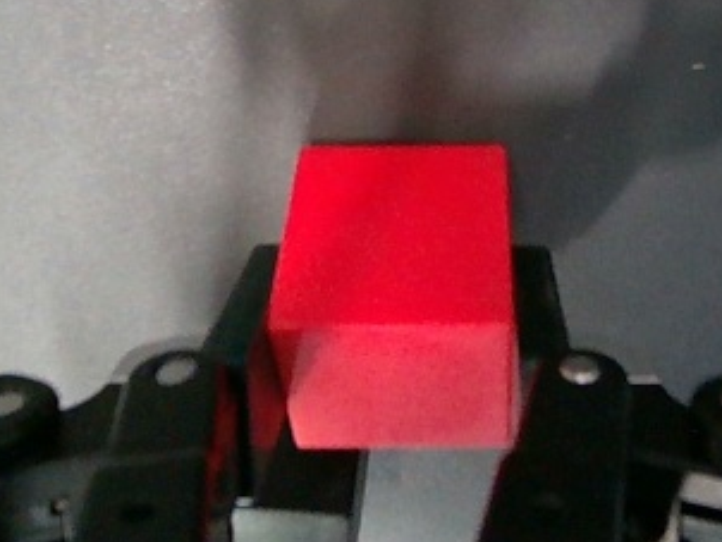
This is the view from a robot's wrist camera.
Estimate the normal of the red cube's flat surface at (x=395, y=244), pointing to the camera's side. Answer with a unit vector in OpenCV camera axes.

(-0.08, -0.62, -0.78)

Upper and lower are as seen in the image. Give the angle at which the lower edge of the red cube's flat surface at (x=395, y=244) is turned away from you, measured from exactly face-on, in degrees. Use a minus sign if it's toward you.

-40

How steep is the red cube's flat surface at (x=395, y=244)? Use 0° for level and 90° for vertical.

85°

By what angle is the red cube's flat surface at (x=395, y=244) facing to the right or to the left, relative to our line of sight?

left by 4°

